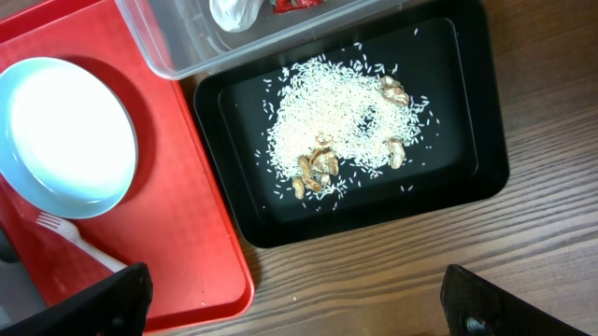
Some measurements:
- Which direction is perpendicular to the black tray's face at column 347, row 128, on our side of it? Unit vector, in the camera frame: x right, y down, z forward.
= x=-0.10, y=0.25, z=-0.96
